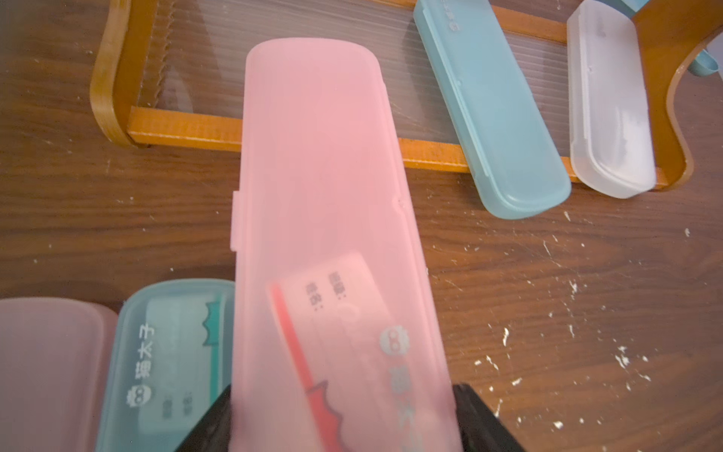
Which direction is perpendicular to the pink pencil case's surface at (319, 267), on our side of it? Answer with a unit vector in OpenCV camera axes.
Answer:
[0.14, -0.43, -0.89]
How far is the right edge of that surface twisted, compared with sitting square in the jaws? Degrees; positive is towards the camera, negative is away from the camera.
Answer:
-8
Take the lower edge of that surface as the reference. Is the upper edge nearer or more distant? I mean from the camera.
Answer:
More distant.
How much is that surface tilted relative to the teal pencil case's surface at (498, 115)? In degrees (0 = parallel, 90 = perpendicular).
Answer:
6°.
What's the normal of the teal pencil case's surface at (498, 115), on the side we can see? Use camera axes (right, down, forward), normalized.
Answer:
[0.18, -0.34, -0.92]
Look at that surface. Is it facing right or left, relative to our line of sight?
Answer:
Right.
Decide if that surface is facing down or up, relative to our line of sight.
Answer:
Up.
